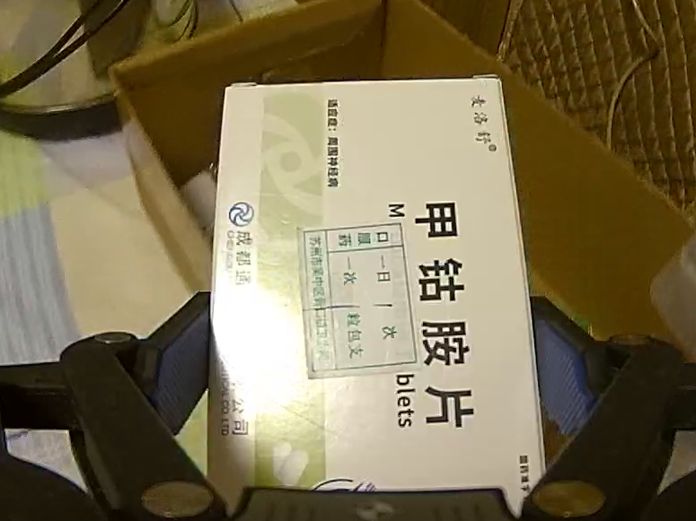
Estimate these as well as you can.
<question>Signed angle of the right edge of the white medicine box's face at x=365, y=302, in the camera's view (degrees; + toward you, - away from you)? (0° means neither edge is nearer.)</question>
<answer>2</answer>
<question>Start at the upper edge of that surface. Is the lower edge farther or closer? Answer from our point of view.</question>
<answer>closer</answer>
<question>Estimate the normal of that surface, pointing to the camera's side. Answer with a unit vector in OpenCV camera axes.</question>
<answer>[-0.06, -0.32, -0.95]</answer>
